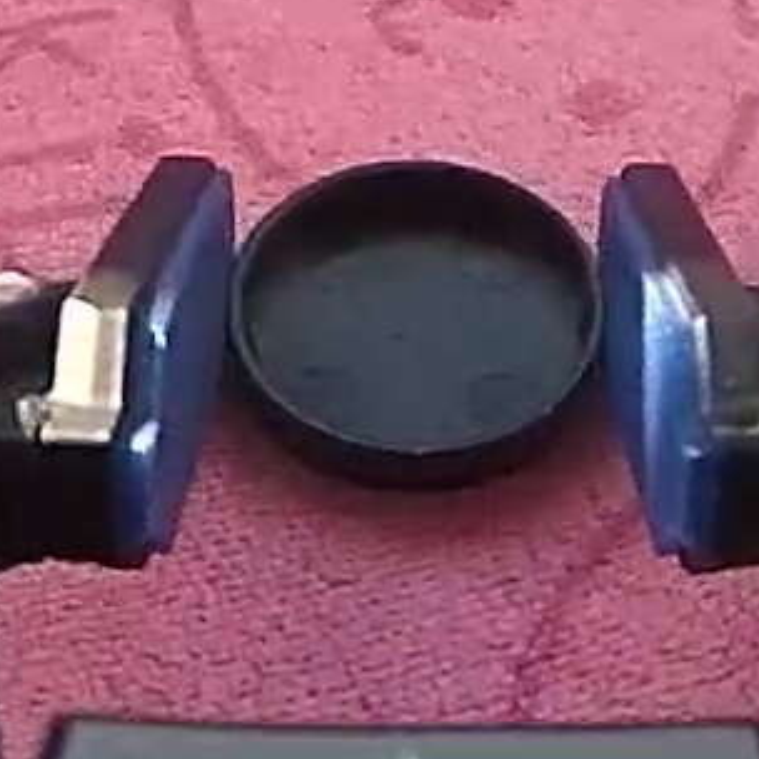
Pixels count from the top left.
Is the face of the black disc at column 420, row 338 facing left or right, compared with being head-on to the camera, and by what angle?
Right by 2 deg.
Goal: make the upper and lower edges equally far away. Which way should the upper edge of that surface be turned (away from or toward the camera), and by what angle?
Turn it toward the camera by 36 deg.
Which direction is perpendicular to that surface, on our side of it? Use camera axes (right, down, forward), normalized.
x=0.01, y=-0.57, z=-0.82
